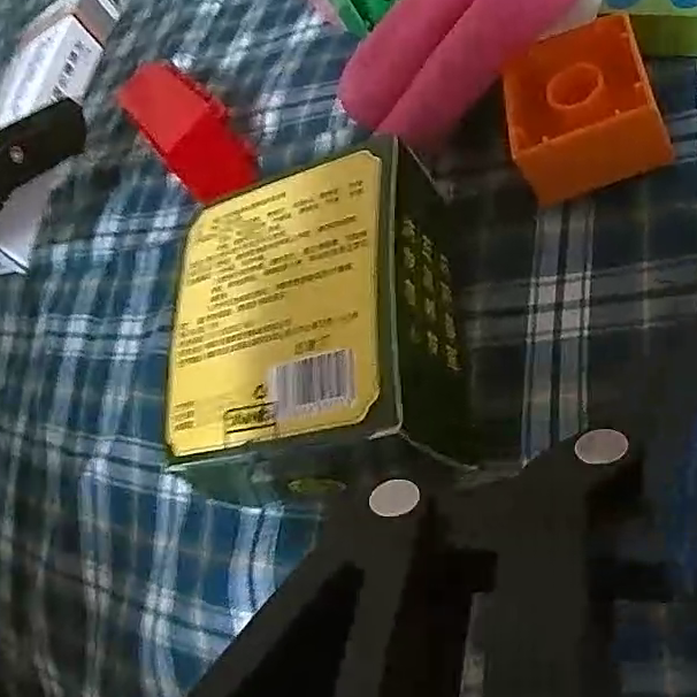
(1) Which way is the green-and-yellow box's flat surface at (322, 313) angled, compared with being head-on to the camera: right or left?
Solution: Left.
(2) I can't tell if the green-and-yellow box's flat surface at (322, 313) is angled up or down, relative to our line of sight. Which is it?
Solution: Up.
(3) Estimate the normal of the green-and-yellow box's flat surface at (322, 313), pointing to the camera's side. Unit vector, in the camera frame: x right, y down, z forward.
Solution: x=-0.55, y=-0.38, z=-0.74
